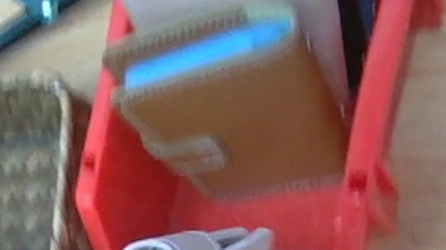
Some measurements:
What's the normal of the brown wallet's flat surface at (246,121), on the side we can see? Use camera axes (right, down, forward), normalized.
(0.00, 0.83, -0.55)

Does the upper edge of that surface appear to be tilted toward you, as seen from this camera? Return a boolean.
true

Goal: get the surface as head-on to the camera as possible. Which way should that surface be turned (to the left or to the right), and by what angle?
turn it 2° to the left

